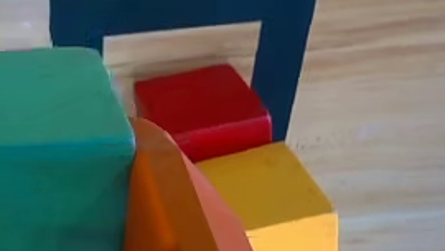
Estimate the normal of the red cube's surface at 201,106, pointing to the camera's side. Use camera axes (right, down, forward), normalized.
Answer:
[-0.03, -0.81, -0.58]
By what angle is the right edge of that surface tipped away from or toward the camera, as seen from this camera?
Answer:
6 degrees toward
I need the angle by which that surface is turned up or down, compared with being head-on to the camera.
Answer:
56 degrees up
